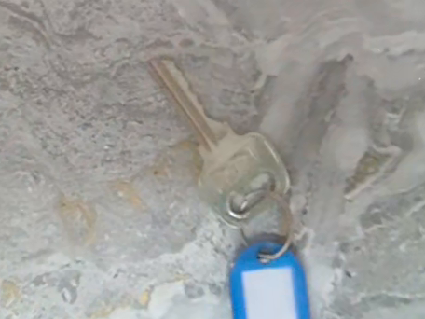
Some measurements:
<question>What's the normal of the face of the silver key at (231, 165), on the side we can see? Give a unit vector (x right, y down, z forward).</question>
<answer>(-0.15, 0.12, -0.98)</answer>
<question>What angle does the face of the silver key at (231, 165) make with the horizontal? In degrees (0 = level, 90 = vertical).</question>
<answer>1°</answer>
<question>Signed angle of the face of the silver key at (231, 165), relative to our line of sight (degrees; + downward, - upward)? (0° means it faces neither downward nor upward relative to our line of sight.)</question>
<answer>7</answer>
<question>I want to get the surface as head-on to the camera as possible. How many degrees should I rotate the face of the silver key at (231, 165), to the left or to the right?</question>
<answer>turn it 7° right</answer>
